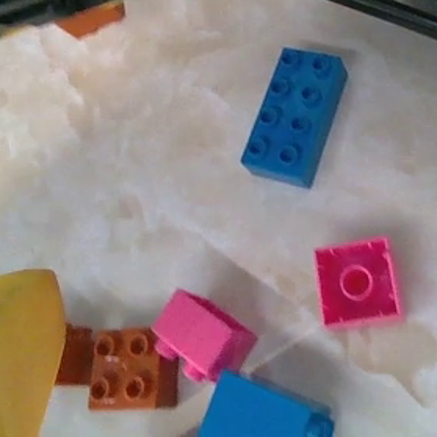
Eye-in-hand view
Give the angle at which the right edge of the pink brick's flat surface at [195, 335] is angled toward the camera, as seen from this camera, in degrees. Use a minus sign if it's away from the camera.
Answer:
23
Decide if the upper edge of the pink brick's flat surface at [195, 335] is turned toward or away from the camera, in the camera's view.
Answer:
Away from the camera
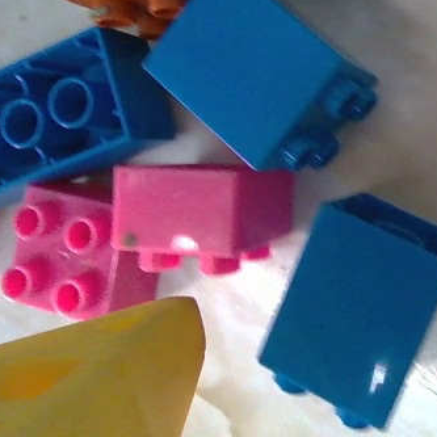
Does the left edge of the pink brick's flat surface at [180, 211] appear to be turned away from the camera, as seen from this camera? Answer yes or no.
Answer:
Yes
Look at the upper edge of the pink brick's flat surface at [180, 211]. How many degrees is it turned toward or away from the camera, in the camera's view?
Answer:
Toward the camera by 6°
